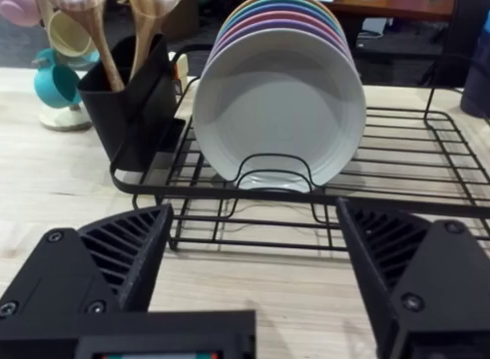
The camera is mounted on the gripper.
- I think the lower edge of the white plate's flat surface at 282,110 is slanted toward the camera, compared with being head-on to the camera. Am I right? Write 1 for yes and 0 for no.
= 0
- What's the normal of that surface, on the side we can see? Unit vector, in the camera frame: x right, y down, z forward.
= (-0.09, 0.40, -0.91)
